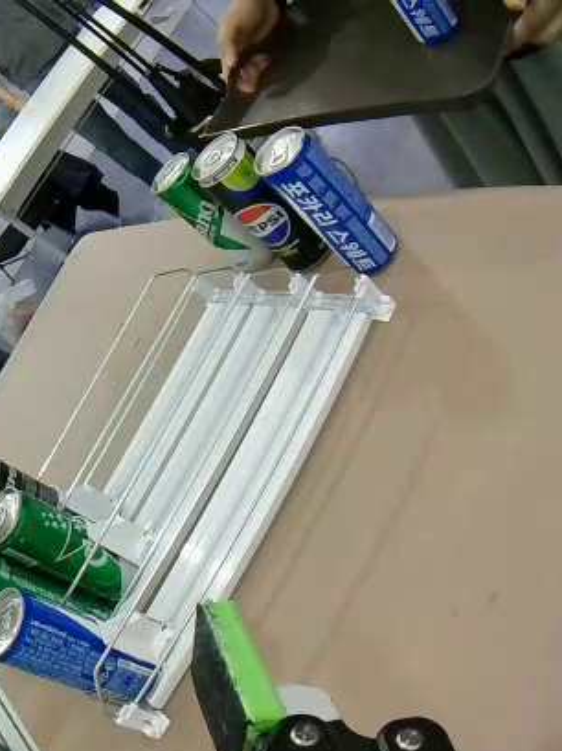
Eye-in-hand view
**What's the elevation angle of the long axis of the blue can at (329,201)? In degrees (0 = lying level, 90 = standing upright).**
85 deg

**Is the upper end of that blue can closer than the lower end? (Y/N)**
Y

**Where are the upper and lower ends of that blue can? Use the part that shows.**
(270,137) and (386,267)

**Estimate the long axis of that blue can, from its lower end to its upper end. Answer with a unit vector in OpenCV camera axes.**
x=-0.60, y=-0.56, z=-0.57

